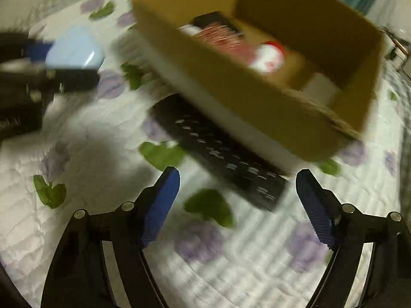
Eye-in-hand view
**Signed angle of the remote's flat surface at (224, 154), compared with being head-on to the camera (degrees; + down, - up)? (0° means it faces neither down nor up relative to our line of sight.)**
-14

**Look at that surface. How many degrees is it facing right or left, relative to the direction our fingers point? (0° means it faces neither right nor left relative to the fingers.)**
right by 11°

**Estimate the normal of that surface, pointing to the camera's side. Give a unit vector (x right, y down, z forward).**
(-0.01, -0.24, -0.97)

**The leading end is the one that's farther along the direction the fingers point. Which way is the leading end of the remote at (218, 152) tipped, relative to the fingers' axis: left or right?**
left

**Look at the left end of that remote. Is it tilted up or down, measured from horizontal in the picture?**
up

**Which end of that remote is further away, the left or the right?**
left

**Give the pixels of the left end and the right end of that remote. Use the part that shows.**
(157, 100) and (282, 200)

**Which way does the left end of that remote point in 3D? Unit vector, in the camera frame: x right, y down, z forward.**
(-0.76, -0.63, 0.17)

